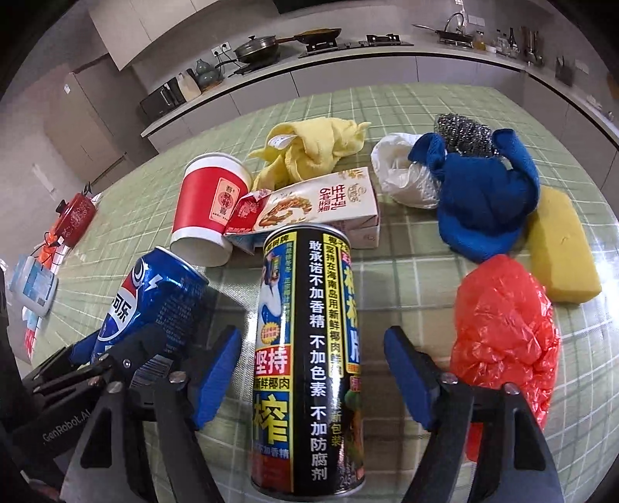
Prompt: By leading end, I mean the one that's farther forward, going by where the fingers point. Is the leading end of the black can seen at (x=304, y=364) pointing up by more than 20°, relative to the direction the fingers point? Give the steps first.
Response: Ends: upper (x=302, y=223); lower (x=308, y=500)
Axis, lower to upper (right, down, forward): [-0.02, -0.82, 0.57]
Fingers: [0.01, -0.19, 0.98]
Result: Yes.

